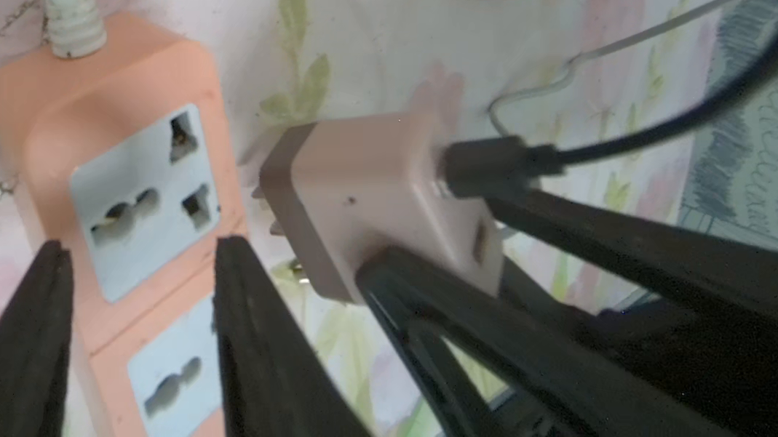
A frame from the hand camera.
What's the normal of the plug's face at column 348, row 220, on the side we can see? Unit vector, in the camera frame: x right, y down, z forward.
(-0.27, 0.66, -0.70)

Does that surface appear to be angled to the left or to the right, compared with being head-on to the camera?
to the left

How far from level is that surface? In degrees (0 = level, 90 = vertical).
68 degrees

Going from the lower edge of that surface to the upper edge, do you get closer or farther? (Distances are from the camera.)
closer

